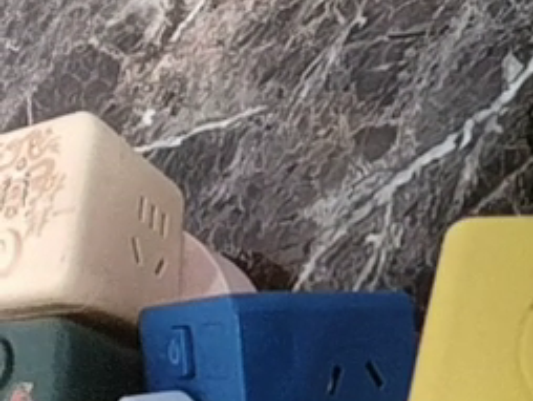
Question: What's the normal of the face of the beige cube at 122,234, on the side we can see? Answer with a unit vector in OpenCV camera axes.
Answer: x=0.85, y=-0.16, z=-0.50

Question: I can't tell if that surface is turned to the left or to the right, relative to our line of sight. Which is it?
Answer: right

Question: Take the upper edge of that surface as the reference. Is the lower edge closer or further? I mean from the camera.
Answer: closer

